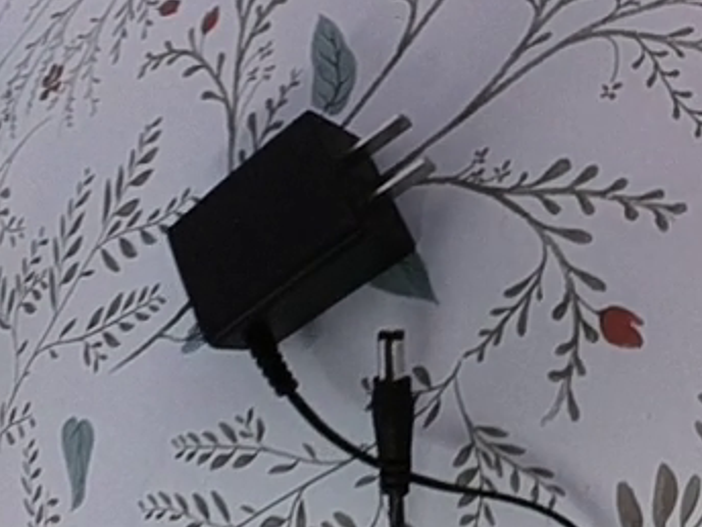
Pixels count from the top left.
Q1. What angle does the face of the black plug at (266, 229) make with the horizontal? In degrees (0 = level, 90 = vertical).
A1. 2°

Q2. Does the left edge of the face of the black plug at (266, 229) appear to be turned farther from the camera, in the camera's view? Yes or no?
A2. yes

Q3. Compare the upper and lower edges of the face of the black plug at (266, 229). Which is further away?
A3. the upper edge

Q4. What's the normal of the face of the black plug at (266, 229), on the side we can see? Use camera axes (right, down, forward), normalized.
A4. [-0.48, -0.13, -0.87]

